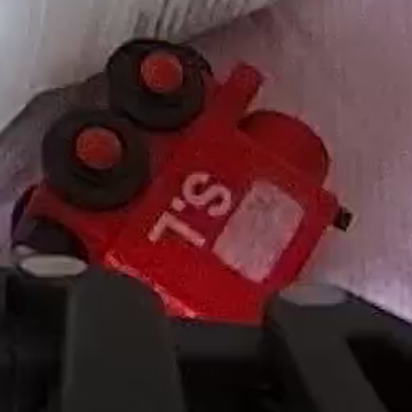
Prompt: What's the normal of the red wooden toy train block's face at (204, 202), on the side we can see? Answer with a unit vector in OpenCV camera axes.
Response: x=0.30, y=-0.51, z=-0.81

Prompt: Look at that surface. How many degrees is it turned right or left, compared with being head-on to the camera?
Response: 20 degrees right

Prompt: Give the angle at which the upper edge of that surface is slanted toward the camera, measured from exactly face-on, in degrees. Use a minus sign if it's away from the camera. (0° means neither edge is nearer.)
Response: -32

